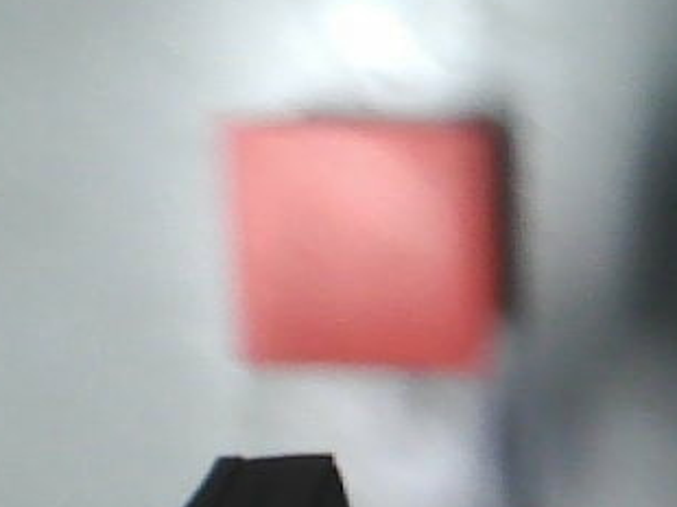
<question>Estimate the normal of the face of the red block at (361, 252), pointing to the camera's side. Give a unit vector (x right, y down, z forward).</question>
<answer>x=-0.23, y=0.14, z=-0.96</answer>
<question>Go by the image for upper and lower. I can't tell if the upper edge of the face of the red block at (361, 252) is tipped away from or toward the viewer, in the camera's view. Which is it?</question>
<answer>toward the viewer</answer>
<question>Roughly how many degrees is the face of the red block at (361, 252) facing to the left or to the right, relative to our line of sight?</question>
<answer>to the left by 12 degrees</answer>
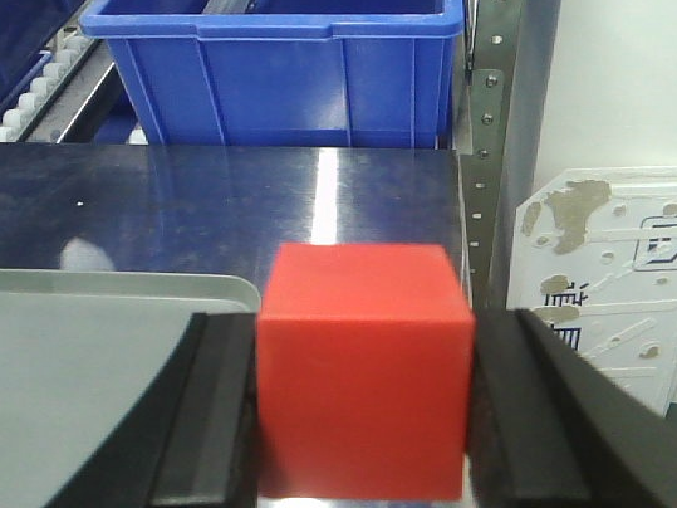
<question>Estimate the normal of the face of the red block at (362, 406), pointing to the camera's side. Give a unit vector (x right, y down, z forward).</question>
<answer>x=0.04, y=0.51, z=-0.86</answer>
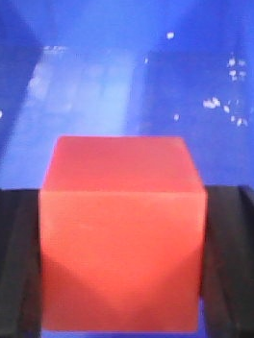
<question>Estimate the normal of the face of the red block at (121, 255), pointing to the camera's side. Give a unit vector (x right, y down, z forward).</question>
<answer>x=0.03, y=0.43, z=-0.90</answer>
